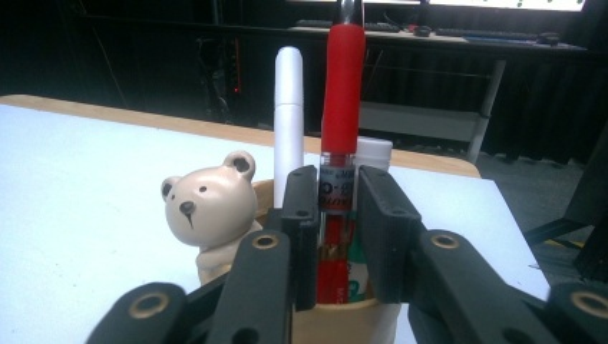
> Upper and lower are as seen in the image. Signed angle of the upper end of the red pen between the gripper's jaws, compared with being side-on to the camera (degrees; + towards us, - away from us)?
2
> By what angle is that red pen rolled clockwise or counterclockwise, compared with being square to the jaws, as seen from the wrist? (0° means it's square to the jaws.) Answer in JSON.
{"direction": "CW", "degrees": 3}
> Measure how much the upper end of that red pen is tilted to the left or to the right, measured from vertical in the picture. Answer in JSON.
{"direction": "right", "degrees": 3}
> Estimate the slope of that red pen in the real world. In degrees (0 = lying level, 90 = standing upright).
67°
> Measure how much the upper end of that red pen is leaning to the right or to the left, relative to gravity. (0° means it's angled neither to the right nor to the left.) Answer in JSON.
{"direction": "left", "degrees": 3}
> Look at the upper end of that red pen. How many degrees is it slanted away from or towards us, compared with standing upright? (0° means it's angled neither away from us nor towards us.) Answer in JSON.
{"direction": "away", "degrees": 23}
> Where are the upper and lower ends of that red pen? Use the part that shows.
(348, 0) and (331, 304)
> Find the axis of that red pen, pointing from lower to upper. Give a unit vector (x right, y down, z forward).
(0.05, -1.00, -0.08)
